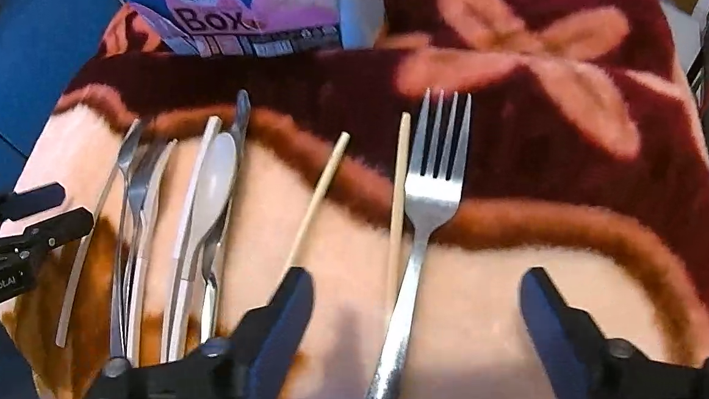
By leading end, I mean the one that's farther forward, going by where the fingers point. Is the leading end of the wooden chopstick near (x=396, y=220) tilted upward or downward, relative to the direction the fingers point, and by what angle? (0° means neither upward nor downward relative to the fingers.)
up by 49 deg
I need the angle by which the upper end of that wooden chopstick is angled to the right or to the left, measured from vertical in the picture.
right by 4 deg
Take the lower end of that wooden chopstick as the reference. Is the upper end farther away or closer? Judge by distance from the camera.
farther away
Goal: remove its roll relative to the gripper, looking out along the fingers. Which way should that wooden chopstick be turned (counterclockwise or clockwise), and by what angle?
turn it CCW by 4 deg
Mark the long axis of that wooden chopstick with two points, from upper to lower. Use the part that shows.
(x=405, y=112) and (x=388, y=329)
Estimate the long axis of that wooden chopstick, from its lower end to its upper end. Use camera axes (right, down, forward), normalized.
x=0.12, y=-0.92, z=0.37
